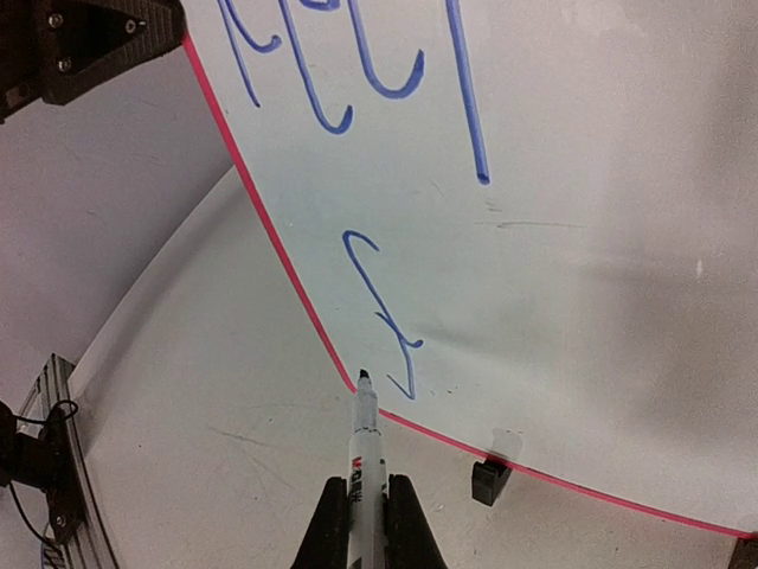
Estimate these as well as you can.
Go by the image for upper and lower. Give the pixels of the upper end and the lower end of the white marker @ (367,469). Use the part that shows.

(369,370) and (366,568)

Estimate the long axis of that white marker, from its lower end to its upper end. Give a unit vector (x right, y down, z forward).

x=-0.02, y=-0.28, z=0.96

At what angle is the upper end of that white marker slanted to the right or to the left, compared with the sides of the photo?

1° to the right

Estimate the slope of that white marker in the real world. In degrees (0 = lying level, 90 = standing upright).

35°

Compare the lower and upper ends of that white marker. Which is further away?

The upper end

